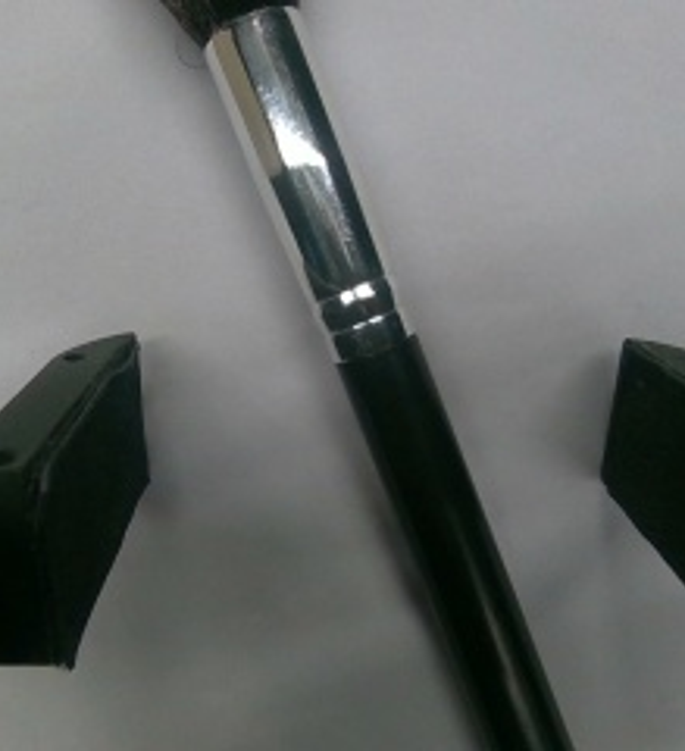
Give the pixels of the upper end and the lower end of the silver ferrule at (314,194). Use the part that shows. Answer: (241,18) and (378,352)
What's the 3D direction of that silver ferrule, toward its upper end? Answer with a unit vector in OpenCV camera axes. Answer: x=-0.38, y=-0.92, z=-0.08
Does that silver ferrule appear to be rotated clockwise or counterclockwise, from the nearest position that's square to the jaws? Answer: counterclockwise
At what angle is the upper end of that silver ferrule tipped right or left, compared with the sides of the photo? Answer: left by 22°
